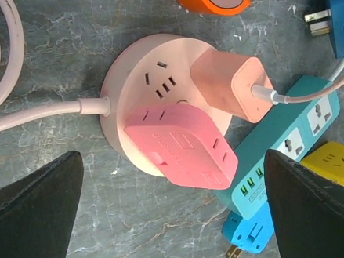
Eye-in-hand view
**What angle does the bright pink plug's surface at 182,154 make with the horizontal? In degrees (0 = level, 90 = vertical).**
65 deg.

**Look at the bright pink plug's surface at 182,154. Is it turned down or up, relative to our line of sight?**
Down.

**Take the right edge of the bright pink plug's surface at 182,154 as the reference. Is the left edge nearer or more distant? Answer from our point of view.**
More distant.

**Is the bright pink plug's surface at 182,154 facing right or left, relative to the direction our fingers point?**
Left.

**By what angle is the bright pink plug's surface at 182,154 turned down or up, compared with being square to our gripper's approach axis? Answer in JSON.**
{"direction": "none", "degrees": 0}

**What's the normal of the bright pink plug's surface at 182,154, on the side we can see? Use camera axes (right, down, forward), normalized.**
[-0.41, 0.73, -0.55]

